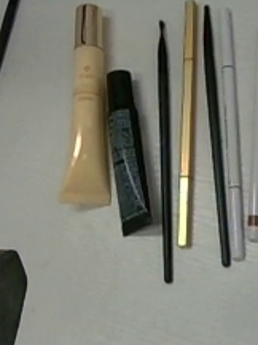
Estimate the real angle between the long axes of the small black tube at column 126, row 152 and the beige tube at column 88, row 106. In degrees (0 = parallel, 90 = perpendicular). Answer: 9 degrees
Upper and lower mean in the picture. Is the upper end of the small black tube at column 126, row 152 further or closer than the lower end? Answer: Further
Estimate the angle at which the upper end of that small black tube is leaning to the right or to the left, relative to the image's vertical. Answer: Left by 8 degrees
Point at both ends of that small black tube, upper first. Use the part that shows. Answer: column 115, row 70 and column 138, row 233
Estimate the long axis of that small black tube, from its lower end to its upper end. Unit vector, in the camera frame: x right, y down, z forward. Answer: x=-0.13, y=-0.94, z=0.30
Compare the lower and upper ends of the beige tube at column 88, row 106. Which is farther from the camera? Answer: Upper
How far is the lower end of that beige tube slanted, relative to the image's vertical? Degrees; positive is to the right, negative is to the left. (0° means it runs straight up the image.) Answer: -1
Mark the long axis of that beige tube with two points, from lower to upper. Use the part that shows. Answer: column 87, row 205 and column 90, row 6
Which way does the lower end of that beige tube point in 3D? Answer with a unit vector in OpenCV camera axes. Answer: x=0.00, y=0.98, z=-0.22
